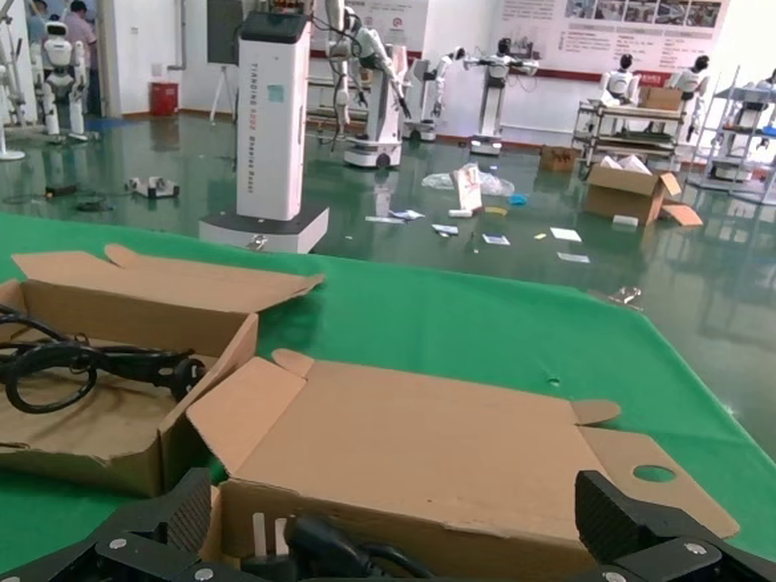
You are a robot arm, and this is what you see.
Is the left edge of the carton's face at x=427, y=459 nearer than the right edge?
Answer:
Yes
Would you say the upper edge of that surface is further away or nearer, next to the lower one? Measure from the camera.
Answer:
Further away
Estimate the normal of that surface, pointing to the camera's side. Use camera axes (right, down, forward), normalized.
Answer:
[0.14, -0.97, -0.19]
